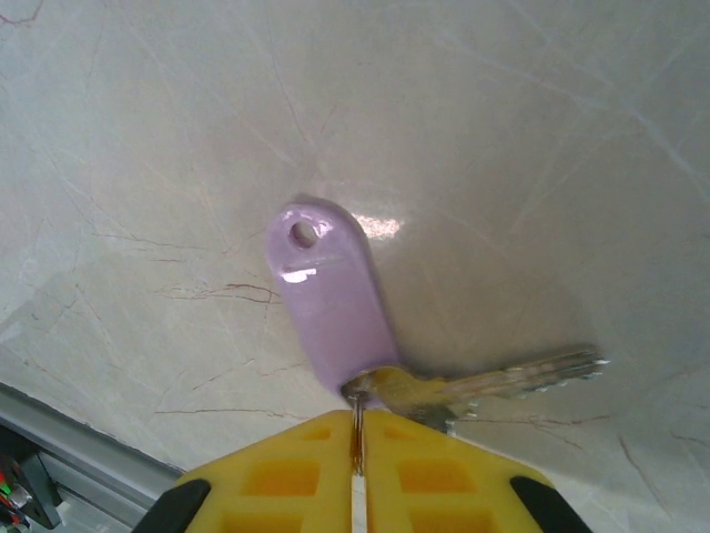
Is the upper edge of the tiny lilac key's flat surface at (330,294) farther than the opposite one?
No
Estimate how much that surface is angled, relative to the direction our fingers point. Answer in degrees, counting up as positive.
-2
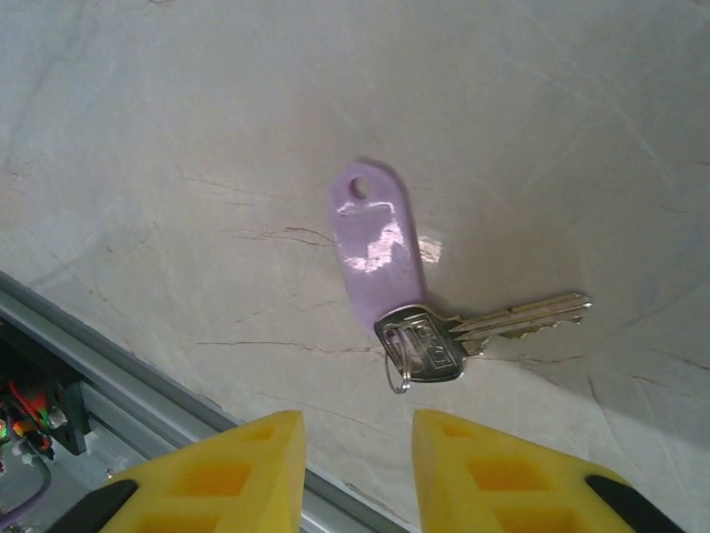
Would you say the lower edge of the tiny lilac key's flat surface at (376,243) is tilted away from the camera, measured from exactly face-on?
Yes
